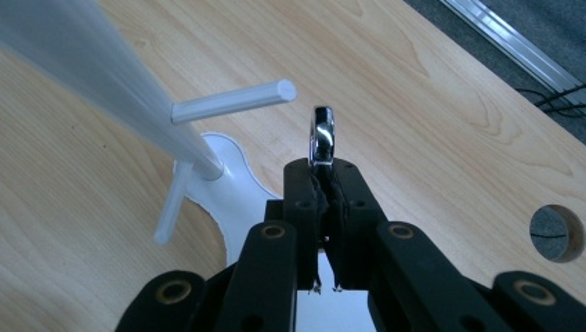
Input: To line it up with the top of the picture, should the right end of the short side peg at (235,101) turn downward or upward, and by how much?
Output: turn it 12 degrees down
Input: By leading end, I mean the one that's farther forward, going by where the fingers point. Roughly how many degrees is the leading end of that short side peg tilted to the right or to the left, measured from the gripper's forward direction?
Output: 64 degrees left
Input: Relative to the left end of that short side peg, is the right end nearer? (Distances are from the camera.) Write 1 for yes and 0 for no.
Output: 1
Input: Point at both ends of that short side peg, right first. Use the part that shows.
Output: (295,88) and (171,115)
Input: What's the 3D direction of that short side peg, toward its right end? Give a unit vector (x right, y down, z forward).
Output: x=0.88, y=-0.07, z=-0.47
